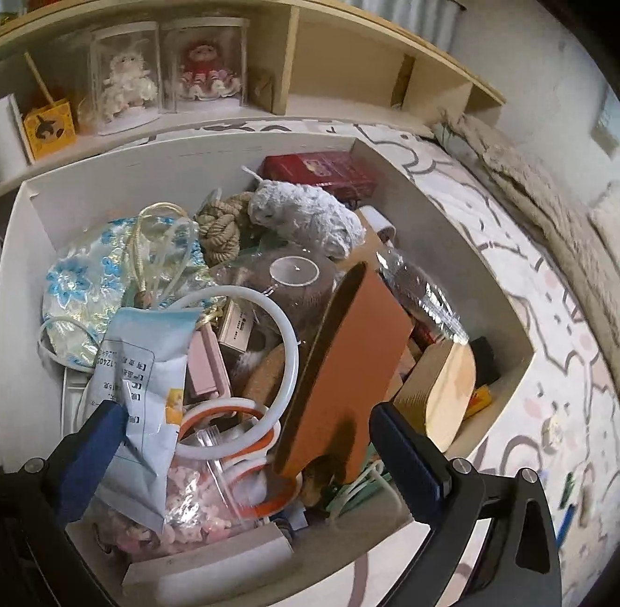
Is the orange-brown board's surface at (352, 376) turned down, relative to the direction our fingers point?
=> no
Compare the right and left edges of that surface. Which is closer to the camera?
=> left
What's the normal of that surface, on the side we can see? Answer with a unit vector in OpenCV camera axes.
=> (0.53, -0.15, -0.84)
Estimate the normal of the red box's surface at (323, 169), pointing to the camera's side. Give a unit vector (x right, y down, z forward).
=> (0.22, -0.54, -0.81)
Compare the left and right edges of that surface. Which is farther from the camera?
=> right
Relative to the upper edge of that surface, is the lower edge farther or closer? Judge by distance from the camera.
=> closer
